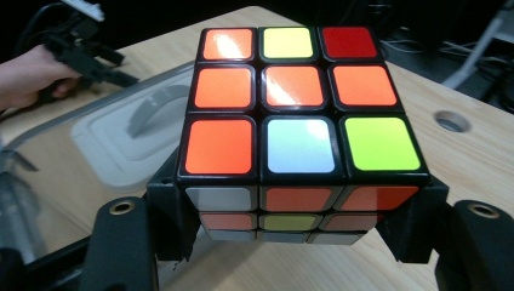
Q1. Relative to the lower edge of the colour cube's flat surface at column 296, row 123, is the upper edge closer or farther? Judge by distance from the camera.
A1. Farther.

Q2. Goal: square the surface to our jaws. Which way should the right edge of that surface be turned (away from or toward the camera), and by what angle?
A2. Turn it away from the camera by 1 deg.

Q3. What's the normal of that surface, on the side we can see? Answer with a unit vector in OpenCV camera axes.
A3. (-0.01, -0.50, -0.87)

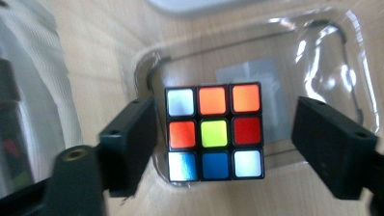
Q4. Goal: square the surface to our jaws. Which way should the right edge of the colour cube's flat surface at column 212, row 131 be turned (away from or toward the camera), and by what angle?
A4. Turn it away from the camera by 3 deg.

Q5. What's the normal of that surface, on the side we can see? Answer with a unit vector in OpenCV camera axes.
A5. (-0.10, 0.00, -0.99)

